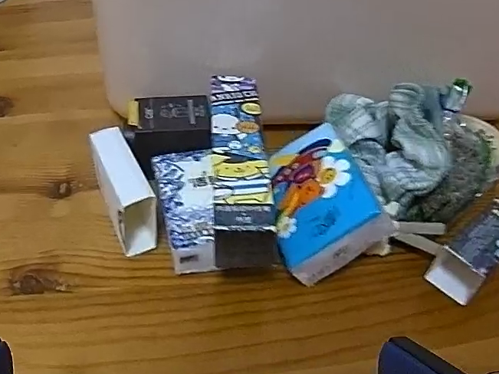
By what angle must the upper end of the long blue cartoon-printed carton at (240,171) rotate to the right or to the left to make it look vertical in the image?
Turn it right by 4°
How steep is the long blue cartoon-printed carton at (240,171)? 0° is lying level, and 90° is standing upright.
2°
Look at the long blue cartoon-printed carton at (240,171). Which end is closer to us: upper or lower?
Lower
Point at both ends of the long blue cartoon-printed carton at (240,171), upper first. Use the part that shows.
(232,74) and (246,267)
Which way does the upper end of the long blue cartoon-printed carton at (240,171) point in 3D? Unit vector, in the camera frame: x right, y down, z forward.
(-0.06, -0.68, 0.73)
